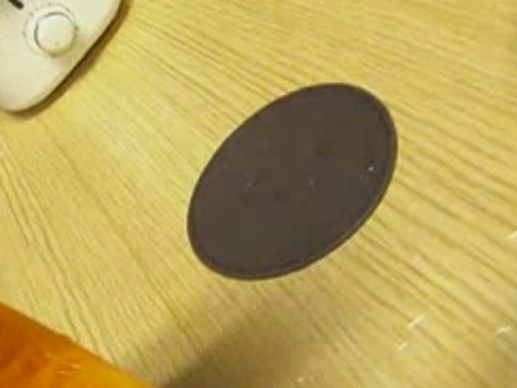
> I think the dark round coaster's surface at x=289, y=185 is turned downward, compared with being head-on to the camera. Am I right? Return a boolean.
False
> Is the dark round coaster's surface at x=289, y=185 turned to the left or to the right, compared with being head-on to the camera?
To the left
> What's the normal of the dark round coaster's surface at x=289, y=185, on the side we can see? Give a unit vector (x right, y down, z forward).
x=-0.50, y=-0.49, z=-0.71
